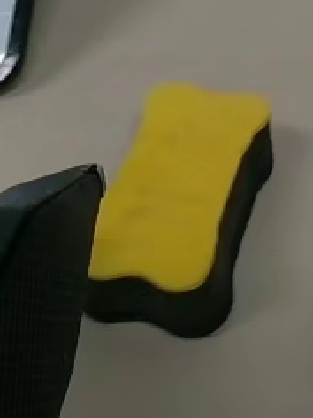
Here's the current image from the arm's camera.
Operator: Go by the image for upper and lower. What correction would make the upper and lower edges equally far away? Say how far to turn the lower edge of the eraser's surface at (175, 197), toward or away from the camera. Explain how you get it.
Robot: Normal (right, down, forward): (-0.08, -0.66, -0.75)
Result: turn it away from the camera by 42 degrees
